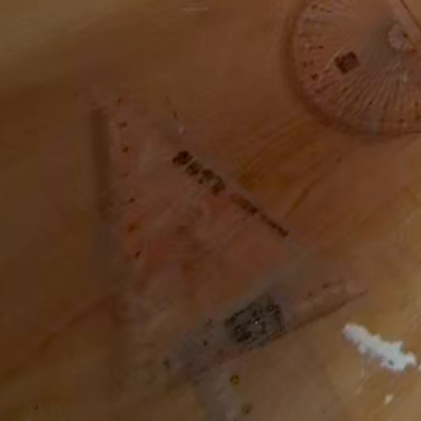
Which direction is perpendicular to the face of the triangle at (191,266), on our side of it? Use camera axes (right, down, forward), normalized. [0.04, -0.49, -0.87]
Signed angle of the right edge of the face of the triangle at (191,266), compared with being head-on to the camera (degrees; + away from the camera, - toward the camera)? 2
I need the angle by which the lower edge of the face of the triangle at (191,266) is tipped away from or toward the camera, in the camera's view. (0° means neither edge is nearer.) 27 degrees toward
